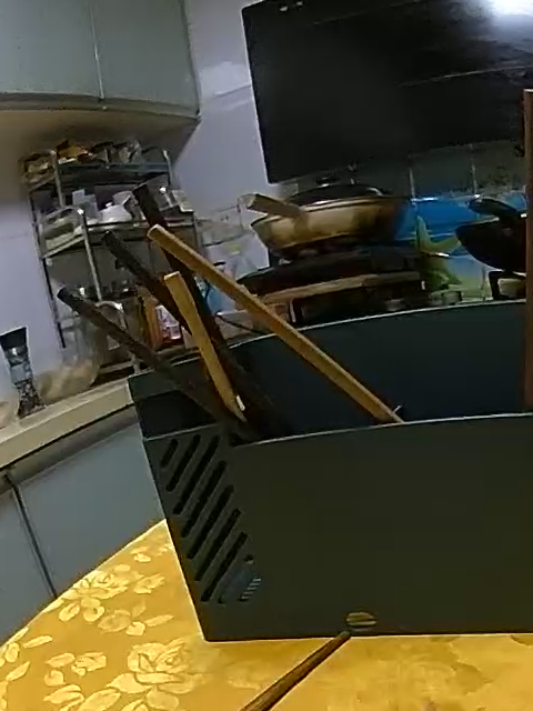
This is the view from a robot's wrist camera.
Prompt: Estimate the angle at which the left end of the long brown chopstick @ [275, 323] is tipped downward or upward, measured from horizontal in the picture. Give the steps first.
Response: Ends: left [150, 228]; right [396, 426]
Result: 39° up

